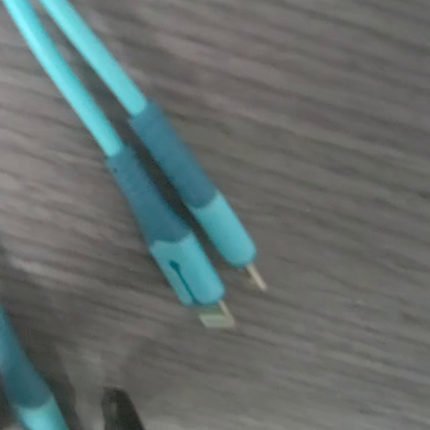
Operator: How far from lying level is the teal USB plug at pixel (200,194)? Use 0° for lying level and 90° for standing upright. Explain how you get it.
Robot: Ends: upper (141,108); lower (266,288)
Axis, lower to upper (right, down, forward): (-0.53, -0.74, -0.41)
Up: (0.29, 0.35, -0.89)
Result: 3°
